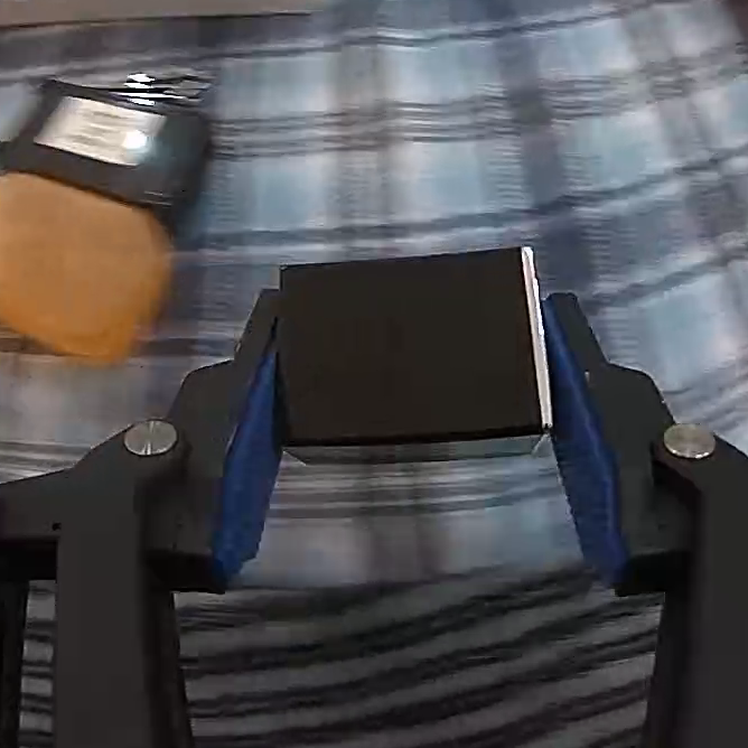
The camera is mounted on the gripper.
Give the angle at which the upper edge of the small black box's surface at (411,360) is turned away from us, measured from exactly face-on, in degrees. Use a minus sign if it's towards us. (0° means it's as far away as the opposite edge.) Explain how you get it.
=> Normal (right, down, forward): [-0.10, -0.21, -0.97]
Result: 13
